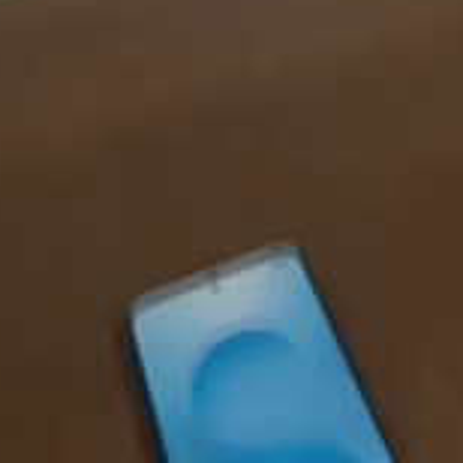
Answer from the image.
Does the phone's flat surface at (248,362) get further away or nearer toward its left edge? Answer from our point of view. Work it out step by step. Normal (right, down, forward): (-0.16, -0.59, -0.79)
Result: further away
